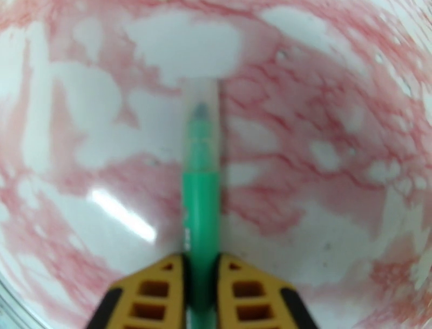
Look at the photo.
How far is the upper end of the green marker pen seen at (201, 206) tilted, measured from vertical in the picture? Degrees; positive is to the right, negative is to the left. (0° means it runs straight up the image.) 0
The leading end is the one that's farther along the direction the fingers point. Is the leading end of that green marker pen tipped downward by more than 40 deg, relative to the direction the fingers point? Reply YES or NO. NO
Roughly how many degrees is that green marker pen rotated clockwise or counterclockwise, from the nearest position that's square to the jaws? 1 deg clockwise
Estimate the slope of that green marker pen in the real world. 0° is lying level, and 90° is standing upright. 9 deg
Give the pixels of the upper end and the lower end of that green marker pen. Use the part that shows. (202, 78) and (201, 328)
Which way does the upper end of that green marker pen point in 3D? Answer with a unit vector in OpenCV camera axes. (0.00, -0.99, 0.12)
